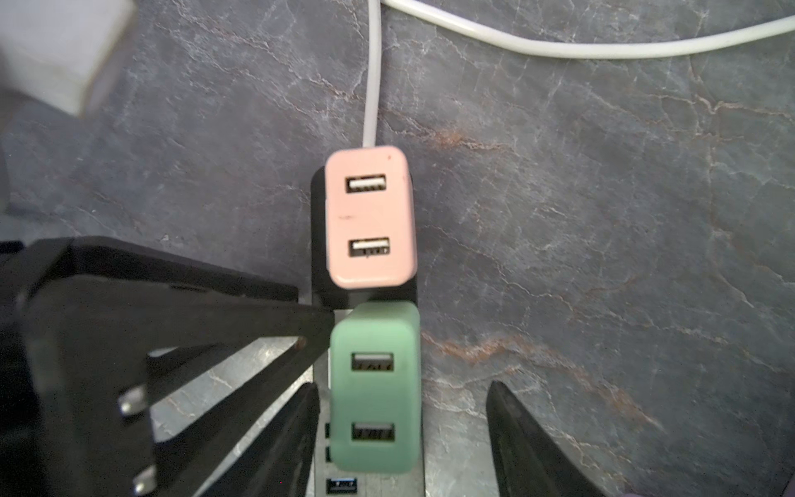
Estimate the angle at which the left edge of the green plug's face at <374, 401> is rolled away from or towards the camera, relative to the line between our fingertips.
Away by 4°.

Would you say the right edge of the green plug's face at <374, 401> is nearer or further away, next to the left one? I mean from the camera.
Nearer.

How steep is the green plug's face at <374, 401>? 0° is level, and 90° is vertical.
2°.

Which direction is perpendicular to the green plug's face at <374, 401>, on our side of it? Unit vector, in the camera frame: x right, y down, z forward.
(-0.08, -0.06, -1.00)

